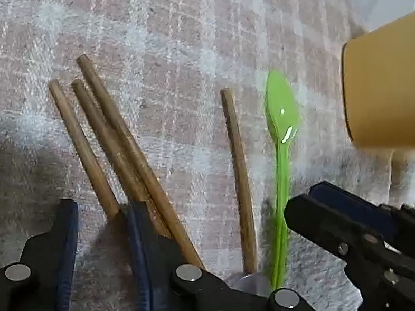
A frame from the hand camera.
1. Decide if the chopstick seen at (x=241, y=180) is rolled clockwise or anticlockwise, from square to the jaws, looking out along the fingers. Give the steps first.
Ends: upper (x=224, y=88); lower (x=251, y=273)
Axis, lower to upper (right, down, forward): (-0.18, -0.98, -0.05)
Fingers: (-0.32, -0.34, 0.88)
Result: Anticlockwise
